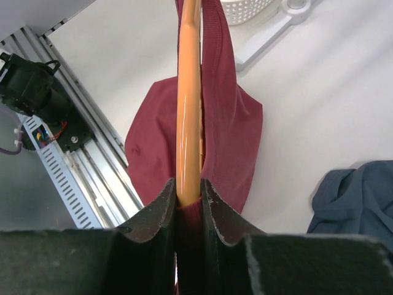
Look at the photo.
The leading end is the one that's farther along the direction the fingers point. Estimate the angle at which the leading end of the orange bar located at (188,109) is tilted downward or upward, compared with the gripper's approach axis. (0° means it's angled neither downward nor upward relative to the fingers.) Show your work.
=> Ends: upper (189,0); lower (188,205)
Axis, lower to upper (right, down, forward): x=-0.01, y=-0.95, z=0.31
Fingers: x=0.00, y=-0.76, z=0.65
Result: up by 22°
